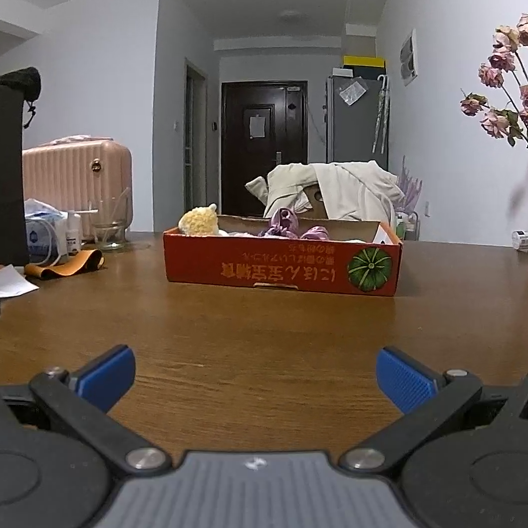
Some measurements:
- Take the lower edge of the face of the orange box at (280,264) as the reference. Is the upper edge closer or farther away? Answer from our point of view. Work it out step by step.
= Normal (right, down, forward): [-0.20, 0.30, -0.93]
Result: Closer
